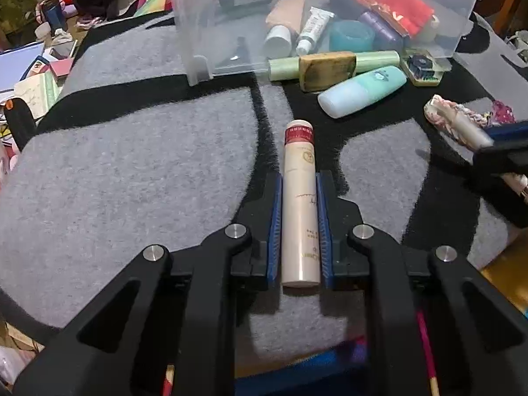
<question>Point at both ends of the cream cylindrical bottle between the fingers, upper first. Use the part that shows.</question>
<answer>(297,119) and (302,293)</answer>
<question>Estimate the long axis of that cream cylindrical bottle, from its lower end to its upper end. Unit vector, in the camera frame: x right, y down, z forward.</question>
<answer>[0.06, -0.85, 0.53]</answer>
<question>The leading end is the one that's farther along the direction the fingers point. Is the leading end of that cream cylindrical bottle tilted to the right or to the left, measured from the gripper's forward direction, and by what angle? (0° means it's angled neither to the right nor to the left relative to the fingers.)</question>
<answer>1 degree left</answer>
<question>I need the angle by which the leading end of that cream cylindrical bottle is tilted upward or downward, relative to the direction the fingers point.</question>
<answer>24 degrees up</answer>
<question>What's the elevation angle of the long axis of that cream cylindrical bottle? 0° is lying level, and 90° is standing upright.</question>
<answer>4 degrees</answer>
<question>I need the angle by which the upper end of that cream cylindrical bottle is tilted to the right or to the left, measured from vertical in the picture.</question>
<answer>2 degrees left</answer>
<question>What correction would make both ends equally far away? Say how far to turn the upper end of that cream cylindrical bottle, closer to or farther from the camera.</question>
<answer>Turn it 34 degrees closer to the camera</answer>
